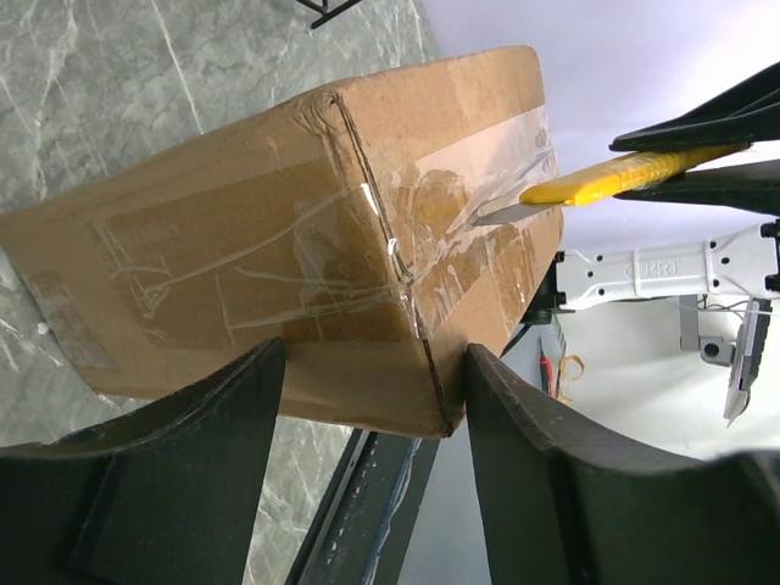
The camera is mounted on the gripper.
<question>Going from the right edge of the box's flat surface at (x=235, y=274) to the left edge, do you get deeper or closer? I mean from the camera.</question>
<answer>Deeper</answer>
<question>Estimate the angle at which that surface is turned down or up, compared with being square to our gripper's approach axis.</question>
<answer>17 deg up</answer>
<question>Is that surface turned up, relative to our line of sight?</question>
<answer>No</answer>
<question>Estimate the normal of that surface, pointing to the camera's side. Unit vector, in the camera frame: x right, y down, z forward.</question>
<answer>[-0.47, 0.47, -0.75]</answer>
